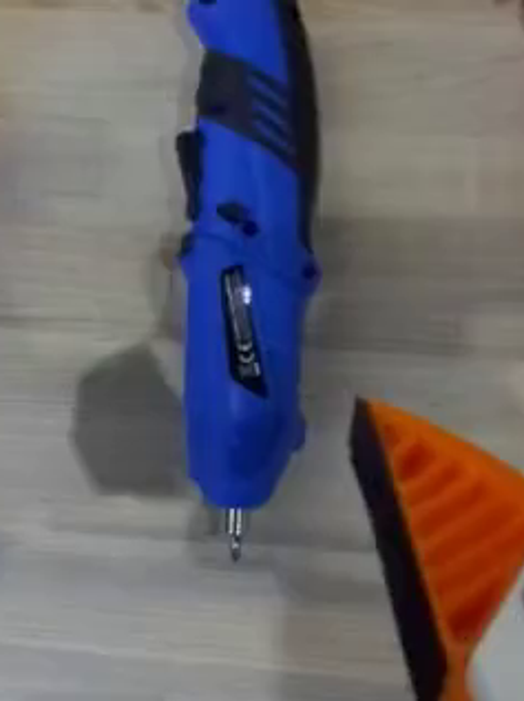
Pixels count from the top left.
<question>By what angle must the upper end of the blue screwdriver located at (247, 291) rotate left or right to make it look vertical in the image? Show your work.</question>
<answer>Ends: upper (264, 1); lower (232, 558)
Result: Turn it left by 3°.</answer>
